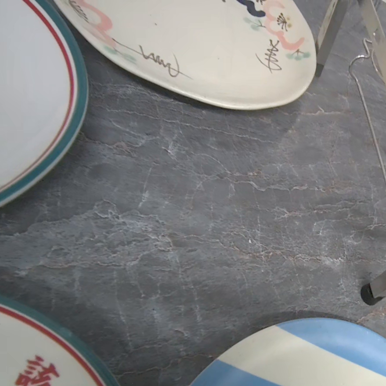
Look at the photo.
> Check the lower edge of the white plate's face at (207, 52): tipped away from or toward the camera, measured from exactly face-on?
Toward
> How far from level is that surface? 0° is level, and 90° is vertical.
1 degree
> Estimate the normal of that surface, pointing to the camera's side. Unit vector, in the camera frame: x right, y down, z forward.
[0.06, -0.58, -0.82]
